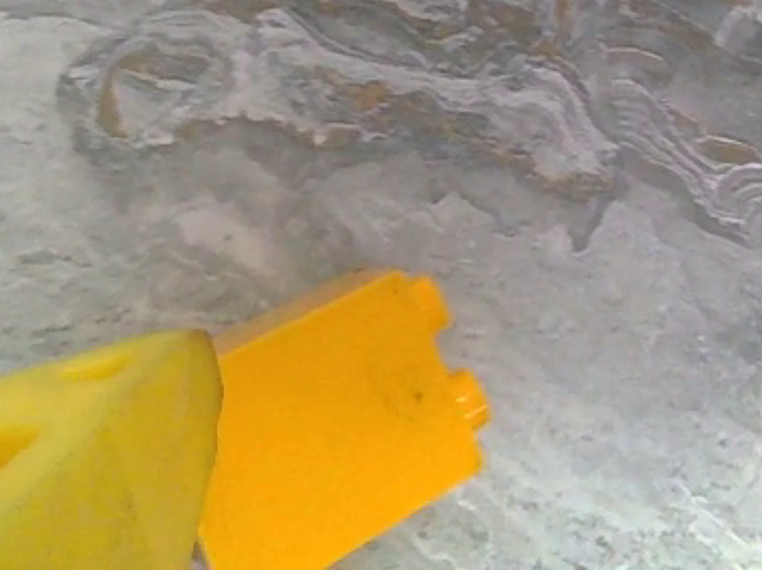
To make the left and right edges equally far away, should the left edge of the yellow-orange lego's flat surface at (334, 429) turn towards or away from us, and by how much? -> Turn it away from us by 8 degrees
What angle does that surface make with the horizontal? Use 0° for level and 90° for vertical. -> 2 degrees
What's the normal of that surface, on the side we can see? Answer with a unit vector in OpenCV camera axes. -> x=0.18, y=0.04, z=-0.98
